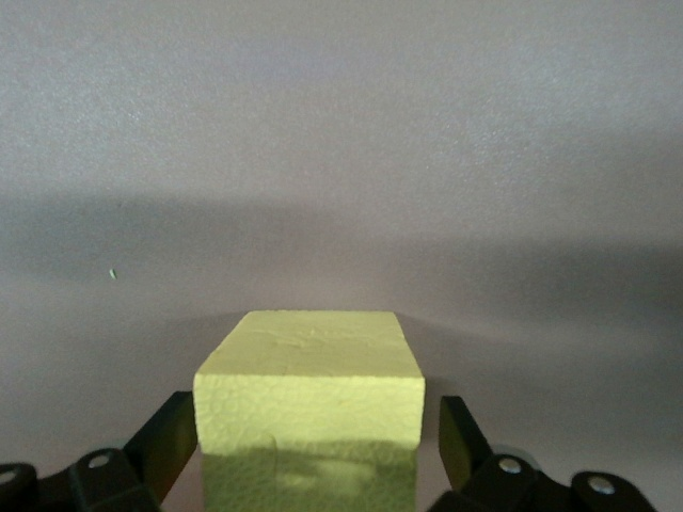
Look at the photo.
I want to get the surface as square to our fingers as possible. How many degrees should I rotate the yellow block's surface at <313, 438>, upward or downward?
turn it upward by 4 degrees

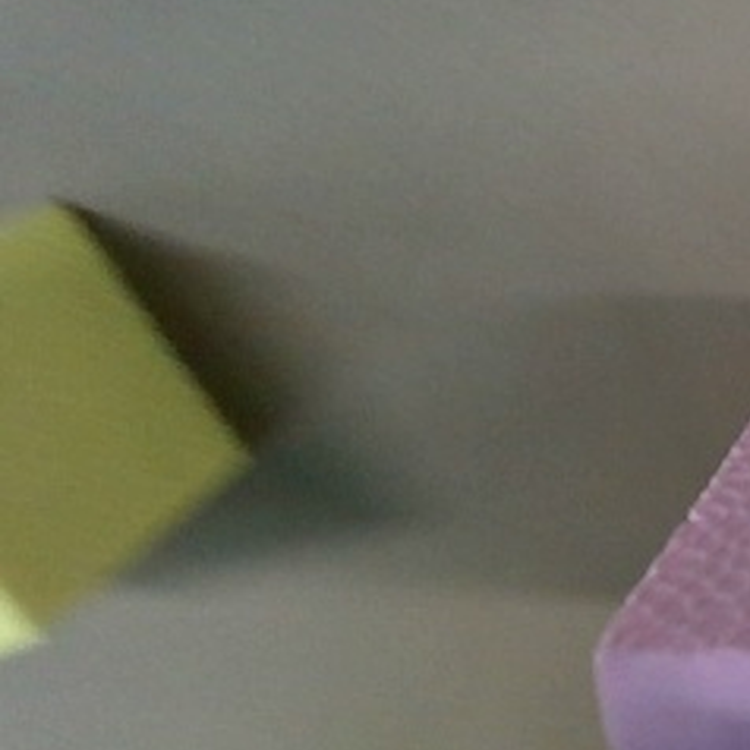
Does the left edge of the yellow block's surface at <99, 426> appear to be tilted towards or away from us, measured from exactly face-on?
towards us

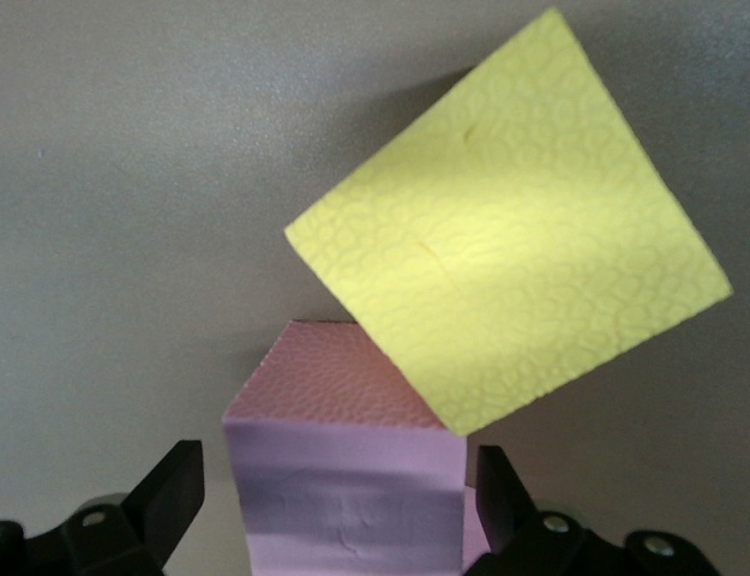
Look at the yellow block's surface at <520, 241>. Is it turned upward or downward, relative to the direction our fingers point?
downward

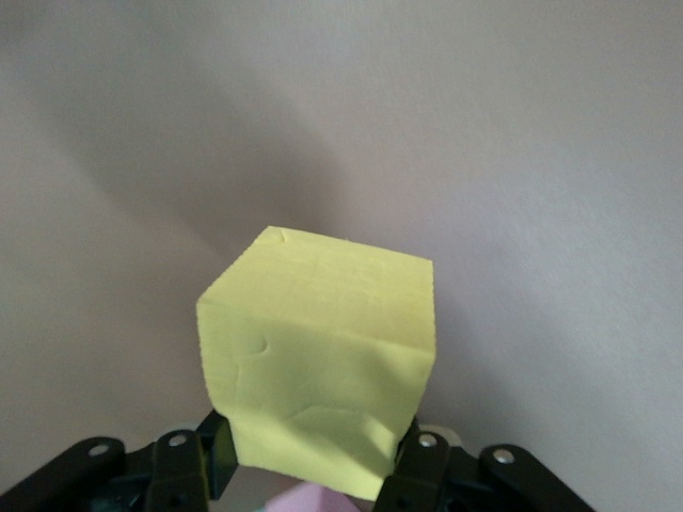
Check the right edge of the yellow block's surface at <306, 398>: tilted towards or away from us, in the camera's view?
towards us

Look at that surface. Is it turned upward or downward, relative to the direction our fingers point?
downward

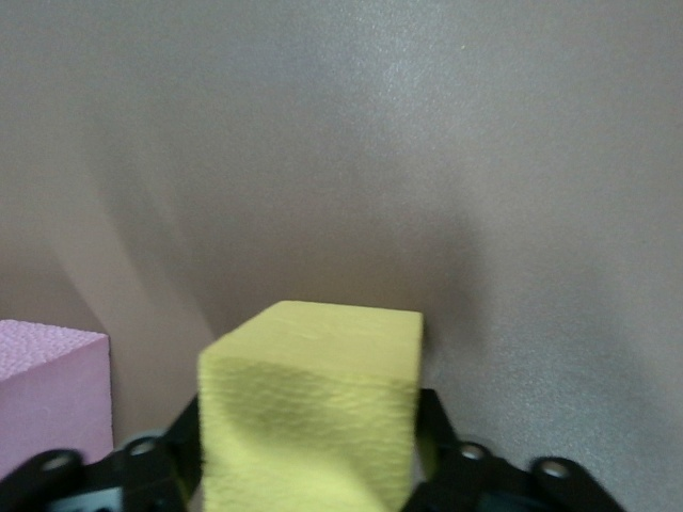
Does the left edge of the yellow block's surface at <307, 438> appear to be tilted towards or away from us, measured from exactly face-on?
away from us

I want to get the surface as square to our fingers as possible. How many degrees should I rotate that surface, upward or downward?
turn it upward by 3 degrees

